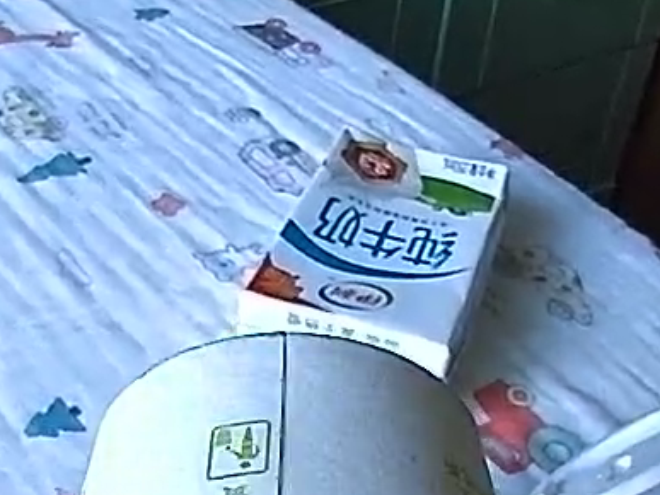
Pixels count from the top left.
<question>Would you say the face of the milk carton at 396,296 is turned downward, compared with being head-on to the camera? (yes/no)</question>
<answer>No</answer>
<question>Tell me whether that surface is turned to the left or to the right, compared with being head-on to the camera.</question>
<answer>To the right</answer>
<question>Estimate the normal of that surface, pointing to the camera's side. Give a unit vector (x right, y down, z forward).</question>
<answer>[0.08, -0.83, -0.55]</answer>
